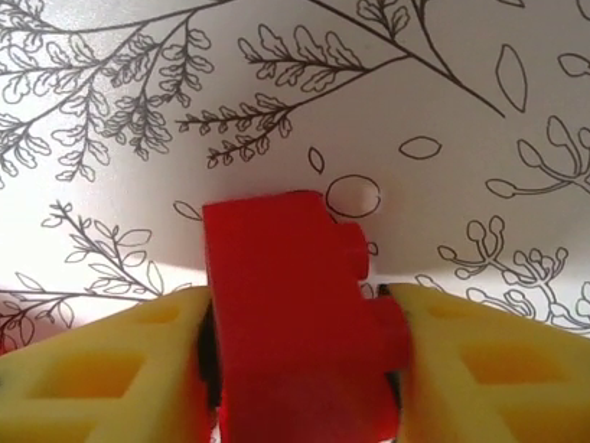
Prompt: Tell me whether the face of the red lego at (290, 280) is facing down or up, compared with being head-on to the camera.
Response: up

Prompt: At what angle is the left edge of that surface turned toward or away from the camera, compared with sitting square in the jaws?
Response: 2° away from the camera

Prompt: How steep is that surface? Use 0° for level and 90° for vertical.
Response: 86°

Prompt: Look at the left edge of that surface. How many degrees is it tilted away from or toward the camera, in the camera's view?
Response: 4° away from the camera

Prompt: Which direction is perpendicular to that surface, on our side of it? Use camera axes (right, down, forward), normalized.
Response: [-0.05, -0.72, -0.69]

